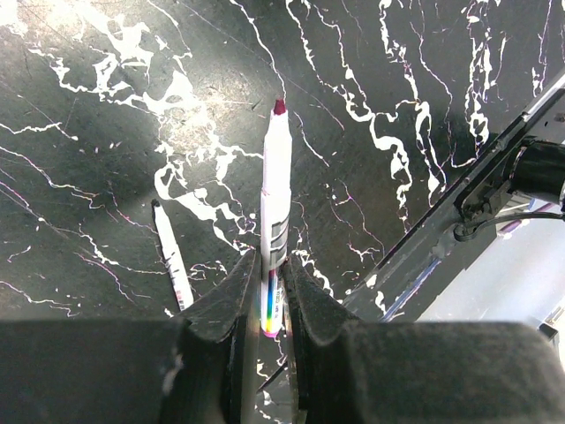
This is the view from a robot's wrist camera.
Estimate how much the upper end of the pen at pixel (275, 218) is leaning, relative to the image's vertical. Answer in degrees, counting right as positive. 2
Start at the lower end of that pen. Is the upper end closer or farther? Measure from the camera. Closer.
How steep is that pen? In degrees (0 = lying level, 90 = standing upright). 12 degrees.
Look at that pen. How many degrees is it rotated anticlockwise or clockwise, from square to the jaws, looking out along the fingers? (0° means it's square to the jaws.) 2 degrees clockwise.
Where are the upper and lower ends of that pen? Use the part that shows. (280, 100) and (270, 337)
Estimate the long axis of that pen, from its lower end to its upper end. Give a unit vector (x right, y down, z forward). (0.04, -0.81, -0.59)
